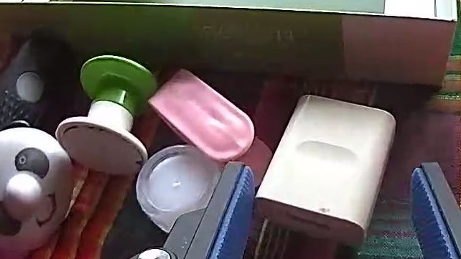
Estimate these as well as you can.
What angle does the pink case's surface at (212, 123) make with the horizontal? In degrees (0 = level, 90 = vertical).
6 degrees
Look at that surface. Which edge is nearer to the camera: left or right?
the right edge
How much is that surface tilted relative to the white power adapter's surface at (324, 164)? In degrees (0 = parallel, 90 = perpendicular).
8 degrees
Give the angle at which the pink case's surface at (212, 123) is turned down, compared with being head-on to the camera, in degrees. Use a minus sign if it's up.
-33
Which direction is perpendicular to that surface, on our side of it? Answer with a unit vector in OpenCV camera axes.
[-0.33, -0.50, -0.80]
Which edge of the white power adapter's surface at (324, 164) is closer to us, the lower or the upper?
the lower edge
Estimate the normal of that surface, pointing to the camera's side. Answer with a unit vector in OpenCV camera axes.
[-0.21, -0.55, -0.81]
